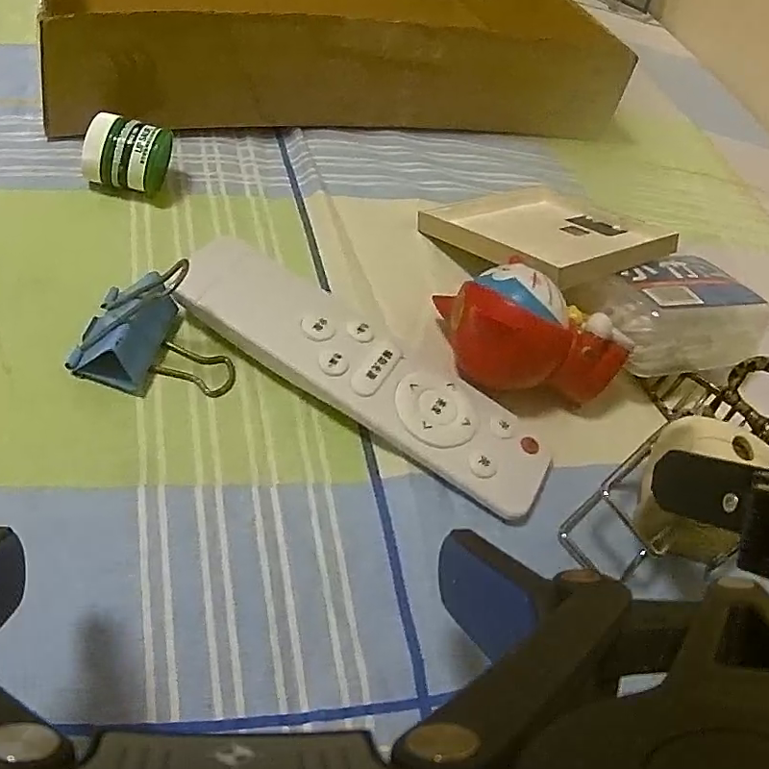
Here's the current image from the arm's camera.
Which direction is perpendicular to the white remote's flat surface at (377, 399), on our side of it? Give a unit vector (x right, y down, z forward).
(0.30, -0.55, -0.78)

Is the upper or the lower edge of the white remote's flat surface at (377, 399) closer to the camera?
Lower.

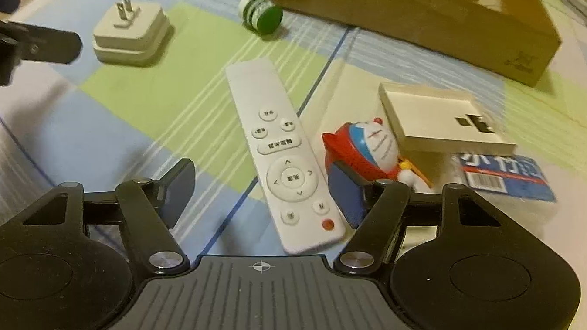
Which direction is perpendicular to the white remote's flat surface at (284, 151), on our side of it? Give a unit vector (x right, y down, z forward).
(0.08, -0.44, -0.89)

